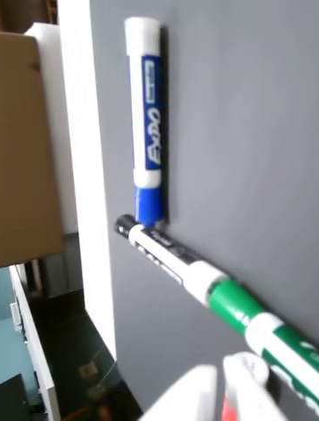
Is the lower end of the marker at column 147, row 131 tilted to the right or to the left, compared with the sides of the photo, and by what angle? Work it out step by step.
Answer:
Ends: lower column 150, row 225; upper column 144, row 17
Result: Right by 2 deg
